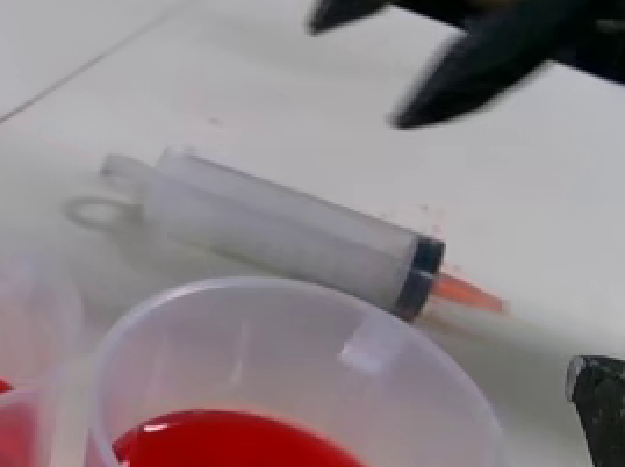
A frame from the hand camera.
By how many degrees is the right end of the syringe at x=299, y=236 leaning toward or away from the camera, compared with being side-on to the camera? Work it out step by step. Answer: Ends: right x=504, y=307; left x=102, y=169
Axis, left to right (right, down, forward): x=0.94, y=0.33, z=-0.09
Result: 6° toward the camera
